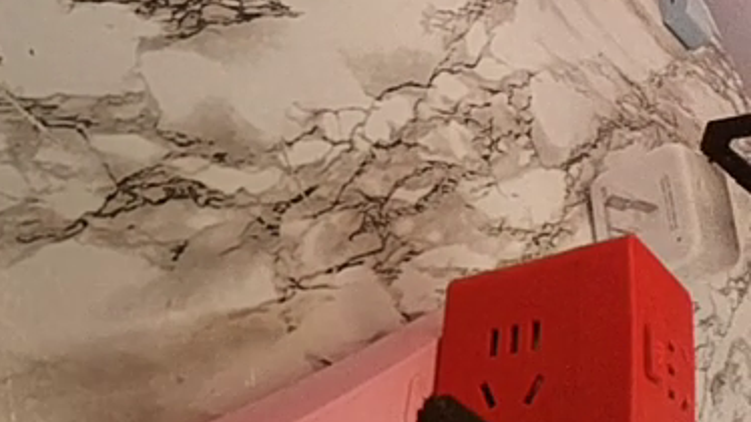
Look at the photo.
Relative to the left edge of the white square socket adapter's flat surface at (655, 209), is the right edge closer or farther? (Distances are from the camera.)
closer
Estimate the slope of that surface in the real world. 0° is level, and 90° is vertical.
87 deg
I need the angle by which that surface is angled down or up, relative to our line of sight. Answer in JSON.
{"direction": "up", "degrees": 22}
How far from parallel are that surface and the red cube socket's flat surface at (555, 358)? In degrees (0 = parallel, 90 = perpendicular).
10 deg
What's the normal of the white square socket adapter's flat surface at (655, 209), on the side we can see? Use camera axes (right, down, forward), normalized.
[-0.74, -0.36, -0.57]
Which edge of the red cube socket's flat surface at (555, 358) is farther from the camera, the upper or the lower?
upper
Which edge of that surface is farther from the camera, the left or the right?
left
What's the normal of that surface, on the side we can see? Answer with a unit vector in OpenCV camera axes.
[-0.62, -0.40, -0.68]
